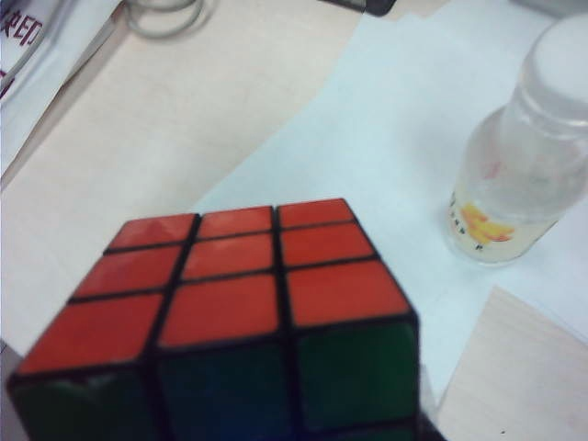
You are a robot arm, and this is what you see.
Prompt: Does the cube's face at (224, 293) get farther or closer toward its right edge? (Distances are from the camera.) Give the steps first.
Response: Normal (right, down, forward): (-0.09, -0.92, -0.39)
Result: Closer.

